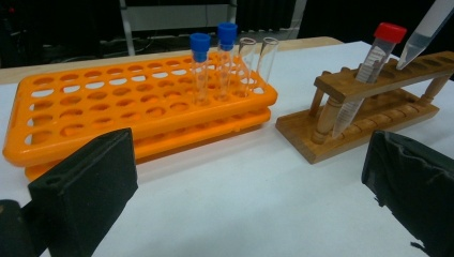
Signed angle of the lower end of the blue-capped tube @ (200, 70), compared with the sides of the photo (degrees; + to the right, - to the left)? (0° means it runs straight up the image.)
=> 2
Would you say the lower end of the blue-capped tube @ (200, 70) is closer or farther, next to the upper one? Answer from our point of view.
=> Farther.
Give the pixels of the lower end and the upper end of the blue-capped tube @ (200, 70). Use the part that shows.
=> (201, 104) and (199, 33)
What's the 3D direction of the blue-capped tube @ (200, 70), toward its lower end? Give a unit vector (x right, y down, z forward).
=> [-0.05, 0.72, 0.69]
